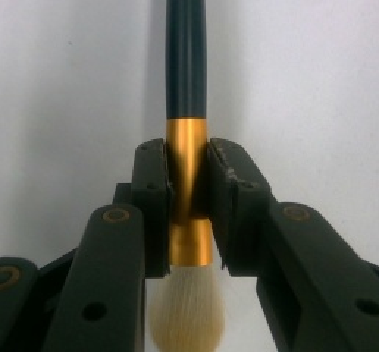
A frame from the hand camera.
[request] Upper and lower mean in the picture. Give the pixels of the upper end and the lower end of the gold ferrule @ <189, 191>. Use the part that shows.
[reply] <185, 118> and <193, 265>
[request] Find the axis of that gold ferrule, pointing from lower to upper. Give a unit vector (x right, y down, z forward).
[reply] x=-0.06, y=-0.99, z=-0.14
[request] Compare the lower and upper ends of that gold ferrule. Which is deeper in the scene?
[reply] the lower end
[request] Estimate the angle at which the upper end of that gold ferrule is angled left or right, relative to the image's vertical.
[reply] left by 3 degrees
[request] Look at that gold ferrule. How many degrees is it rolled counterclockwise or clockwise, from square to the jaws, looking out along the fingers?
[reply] counterclockwise by 4 degrees
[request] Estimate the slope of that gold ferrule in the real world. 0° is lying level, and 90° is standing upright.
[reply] 2 degrees
